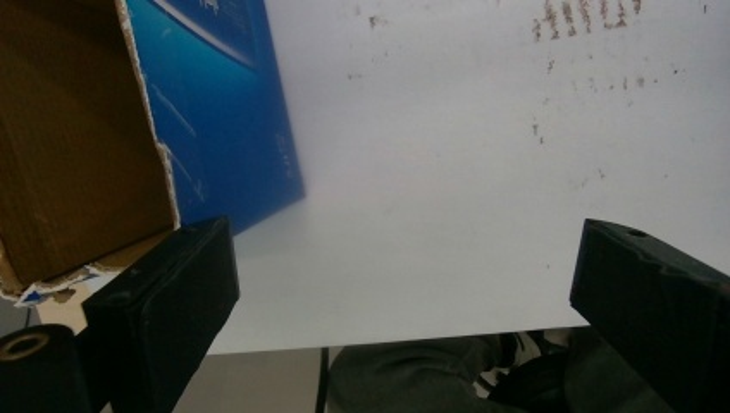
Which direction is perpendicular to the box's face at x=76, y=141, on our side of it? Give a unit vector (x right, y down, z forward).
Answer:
[0.98, -0.15, -0.15]
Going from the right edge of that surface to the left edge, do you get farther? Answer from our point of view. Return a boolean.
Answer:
false
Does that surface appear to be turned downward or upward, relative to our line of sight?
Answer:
up
